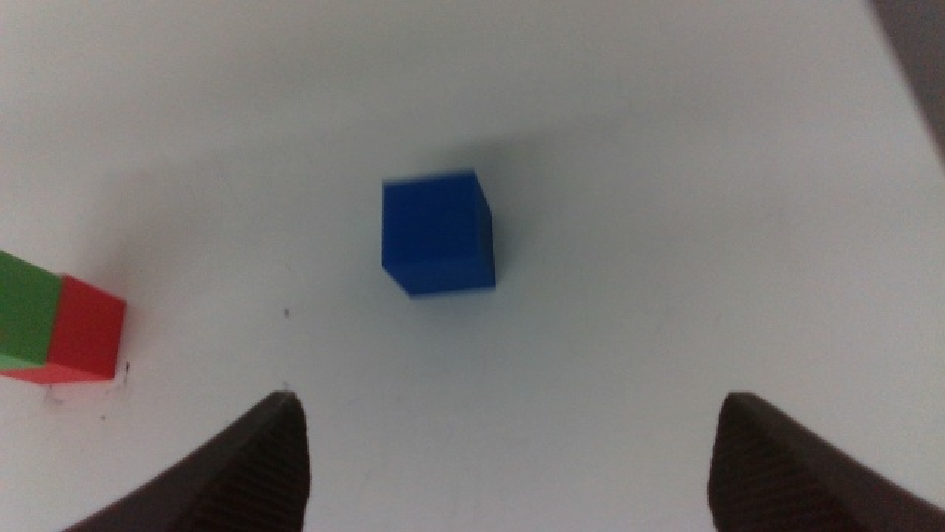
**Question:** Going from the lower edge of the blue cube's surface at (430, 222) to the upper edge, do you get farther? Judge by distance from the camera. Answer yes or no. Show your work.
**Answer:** Normal (right, down, forward): [-0.19, -0.39, -0.90]
Result: Yes.

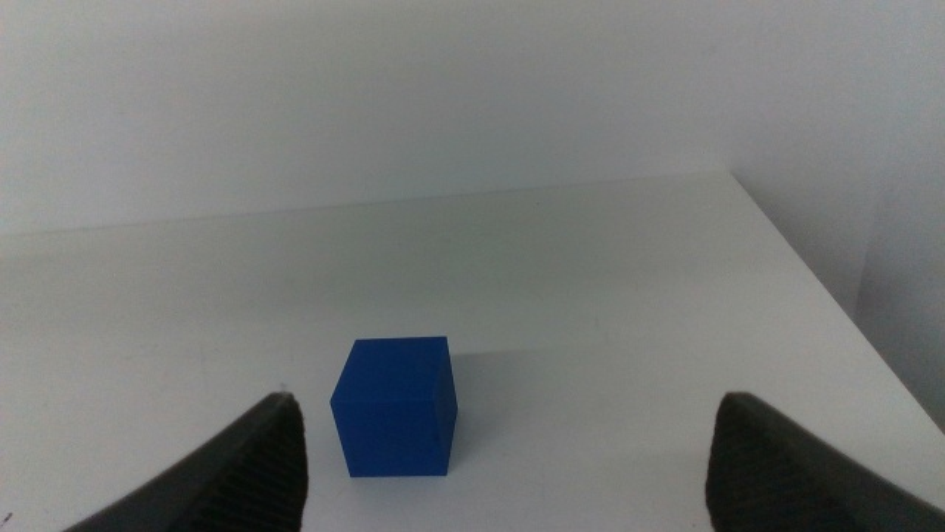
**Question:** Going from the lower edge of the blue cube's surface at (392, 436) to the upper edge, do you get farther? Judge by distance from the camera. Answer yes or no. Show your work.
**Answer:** Normal (right, down, forward): [-0.03, 0.53, -0.85]
Result: No.

